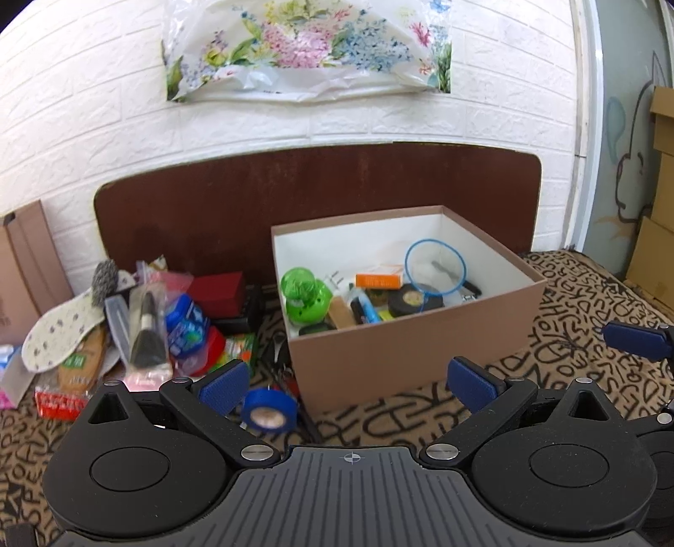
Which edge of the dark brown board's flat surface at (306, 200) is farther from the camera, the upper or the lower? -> Lower
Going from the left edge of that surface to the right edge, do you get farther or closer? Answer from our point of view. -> Farther
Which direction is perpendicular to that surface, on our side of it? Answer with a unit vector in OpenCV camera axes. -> [0.23, 0.42, -0.88]
